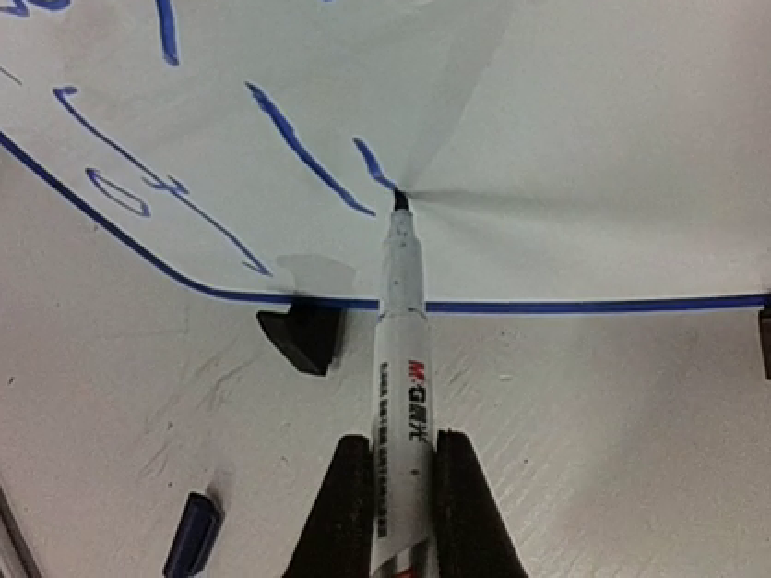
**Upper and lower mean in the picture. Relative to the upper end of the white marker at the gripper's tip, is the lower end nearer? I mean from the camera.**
yes

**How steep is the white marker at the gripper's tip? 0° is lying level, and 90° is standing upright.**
24°

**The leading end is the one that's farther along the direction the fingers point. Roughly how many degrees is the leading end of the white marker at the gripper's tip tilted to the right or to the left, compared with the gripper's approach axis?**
0°

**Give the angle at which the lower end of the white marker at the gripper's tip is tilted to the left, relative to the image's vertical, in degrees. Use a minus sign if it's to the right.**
0

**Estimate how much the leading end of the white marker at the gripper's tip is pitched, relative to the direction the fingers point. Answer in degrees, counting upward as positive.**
10

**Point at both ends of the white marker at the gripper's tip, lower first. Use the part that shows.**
[403, 577] and [402, 191]

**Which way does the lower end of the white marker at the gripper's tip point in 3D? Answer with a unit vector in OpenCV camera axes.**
x=-0.02, y=0.77, z=-0.64

